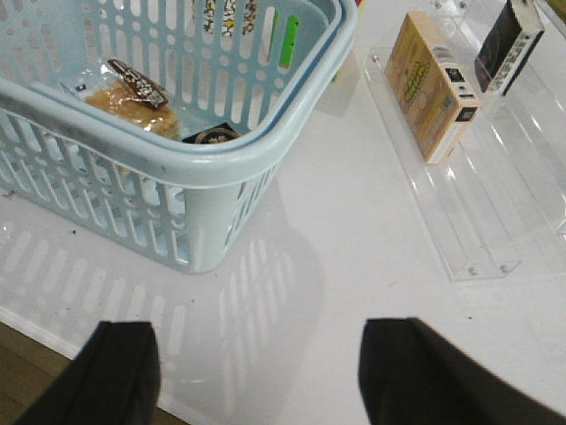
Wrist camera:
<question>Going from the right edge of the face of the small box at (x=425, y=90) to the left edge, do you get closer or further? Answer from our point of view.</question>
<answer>further</answer>
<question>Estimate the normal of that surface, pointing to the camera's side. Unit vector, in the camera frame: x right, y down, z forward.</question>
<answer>[-0.97, 0.05, -0.24]</answer>
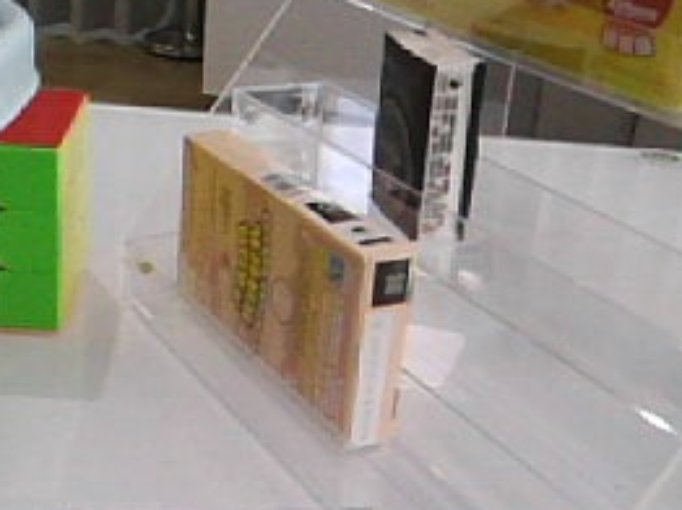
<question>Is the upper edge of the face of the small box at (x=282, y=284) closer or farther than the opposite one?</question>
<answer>closer</answer>
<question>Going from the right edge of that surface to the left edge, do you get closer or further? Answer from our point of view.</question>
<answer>further</answer>
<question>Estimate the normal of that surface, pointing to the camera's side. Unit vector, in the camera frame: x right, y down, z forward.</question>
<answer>[-0.84, 0.12, -0.53]</answer>
